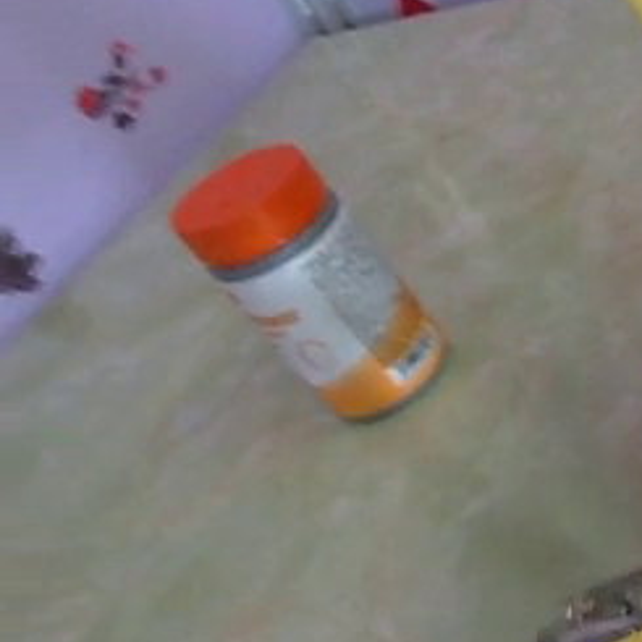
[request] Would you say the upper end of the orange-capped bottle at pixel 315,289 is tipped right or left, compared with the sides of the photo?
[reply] left
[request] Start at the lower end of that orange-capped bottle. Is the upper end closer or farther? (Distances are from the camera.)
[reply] closer
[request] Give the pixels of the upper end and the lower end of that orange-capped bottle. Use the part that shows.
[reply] 218,169 and 408,402
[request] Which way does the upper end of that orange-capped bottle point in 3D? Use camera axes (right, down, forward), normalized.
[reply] [-0.54, -0.72, -0.44]
